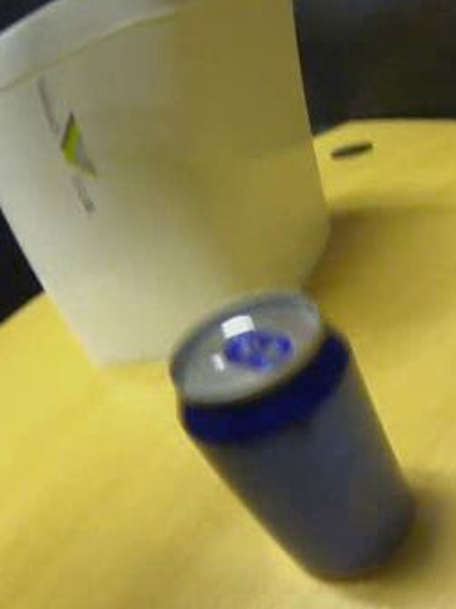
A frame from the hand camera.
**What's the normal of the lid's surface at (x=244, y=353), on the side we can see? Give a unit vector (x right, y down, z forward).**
x=-0.32, y=-0.81, z=-0.49

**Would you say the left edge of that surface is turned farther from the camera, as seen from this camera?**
yes

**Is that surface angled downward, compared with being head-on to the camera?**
no

